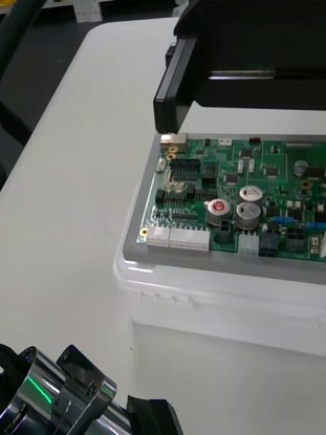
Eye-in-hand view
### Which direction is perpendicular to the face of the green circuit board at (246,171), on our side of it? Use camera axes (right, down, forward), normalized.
(-0.11, -0.65, -0.76)

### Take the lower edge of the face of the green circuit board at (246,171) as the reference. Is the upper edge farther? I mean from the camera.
Yes

